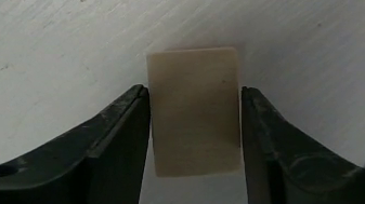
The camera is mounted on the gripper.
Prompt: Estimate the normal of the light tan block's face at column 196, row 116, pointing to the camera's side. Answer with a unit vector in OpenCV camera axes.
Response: (-0.01, 0.30, -0.96)

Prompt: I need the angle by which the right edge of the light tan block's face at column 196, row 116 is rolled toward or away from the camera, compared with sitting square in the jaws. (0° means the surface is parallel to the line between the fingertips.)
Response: 3 degrees away from the camera

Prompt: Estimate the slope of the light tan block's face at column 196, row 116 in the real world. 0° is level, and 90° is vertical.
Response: 2 degrees

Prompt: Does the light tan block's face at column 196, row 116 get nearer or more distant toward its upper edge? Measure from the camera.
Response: Nearer

